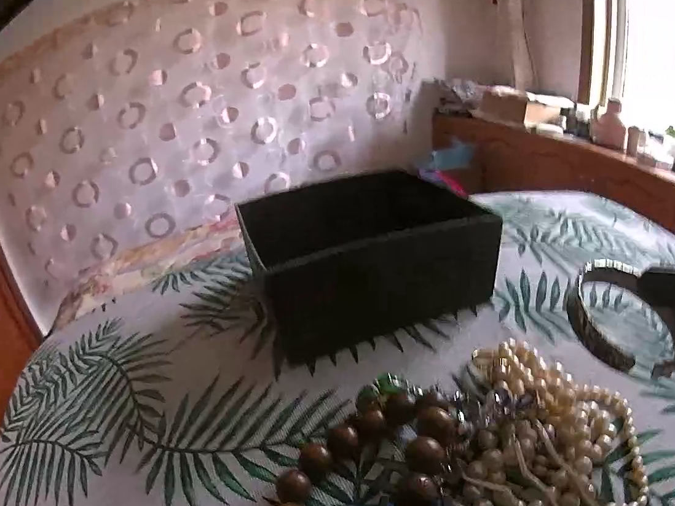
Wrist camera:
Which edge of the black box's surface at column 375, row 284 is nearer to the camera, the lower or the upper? Upper.
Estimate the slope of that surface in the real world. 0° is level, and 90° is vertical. 90°.
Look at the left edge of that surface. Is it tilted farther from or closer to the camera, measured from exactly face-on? Closer.
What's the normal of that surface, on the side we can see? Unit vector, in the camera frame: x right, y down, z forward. [0.33, 0.36, -0.87]
